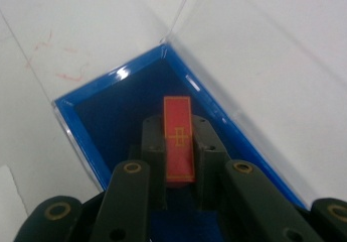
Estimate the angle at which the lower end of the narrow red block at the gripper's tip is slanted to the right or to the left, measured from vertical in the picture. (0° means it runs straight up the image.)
Right by 1 degree.

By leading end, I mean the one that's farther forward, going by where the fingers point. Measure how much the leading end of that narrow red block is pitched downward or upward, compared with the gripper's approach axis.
Up by 50 degrees.

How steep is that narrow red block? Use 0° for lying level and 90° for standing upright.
1 degree.

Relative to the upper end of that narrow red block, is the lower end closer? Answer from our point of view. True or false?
True.

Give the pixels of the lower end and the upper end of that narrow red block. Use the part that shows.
(180, 187) and (178, 96)

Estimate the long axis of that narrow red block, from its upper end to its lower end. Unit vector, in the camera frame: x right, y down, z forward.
x=0.01, y=0.93, z=-0.37

